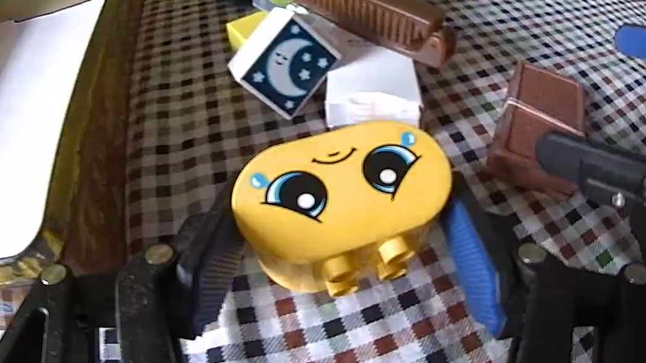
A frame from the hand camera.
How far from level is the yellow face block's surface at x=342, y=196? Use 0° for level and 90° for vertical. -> 5°
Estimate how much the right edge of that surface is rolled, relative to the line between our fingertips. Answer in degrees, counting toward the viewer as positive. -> 1
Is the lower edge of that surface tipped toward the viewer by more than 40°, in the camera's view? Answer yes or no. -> no
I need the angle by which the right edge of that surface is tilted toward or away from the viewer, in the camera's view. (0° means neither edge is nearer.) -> 0°
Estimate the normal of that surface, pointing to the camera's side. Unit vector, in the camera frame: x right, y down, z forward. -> [-0.05, -0.51, -0.86]
